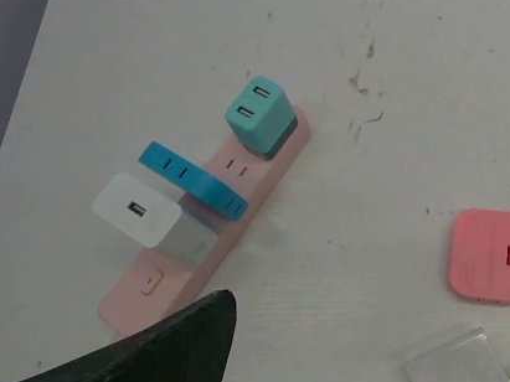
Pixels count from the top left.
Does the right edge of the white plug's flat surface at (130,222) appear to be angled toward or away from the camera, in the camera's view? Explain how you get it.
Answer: Normal (right, down, forward): [-0.32, -0.36, -0.87]
Result: Toward the camera.
